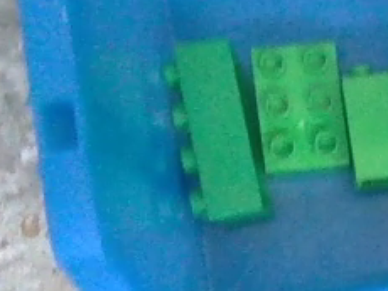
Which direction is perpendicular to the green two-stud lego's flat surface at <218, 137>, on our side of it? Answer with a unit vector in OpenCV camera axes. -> x=-0.20, y=-0.19, z=-0.96
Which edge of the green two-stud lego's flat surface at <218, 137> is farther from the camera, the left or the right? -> left
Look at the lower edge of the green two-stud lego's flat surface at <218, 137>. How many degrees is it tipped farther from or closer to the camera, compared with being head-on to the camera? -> closer by 12°
